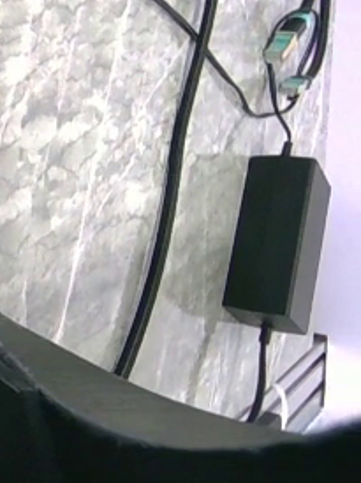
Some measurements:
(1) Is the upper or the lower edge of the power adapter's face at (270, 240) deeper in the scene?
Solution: upper
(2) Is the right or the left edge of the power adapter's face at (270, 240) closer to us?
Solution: right
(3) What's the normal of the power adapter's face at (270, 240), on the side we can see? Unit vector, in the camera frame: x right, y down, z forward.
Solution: x=-0.34, y=-0.26, z=-0.90
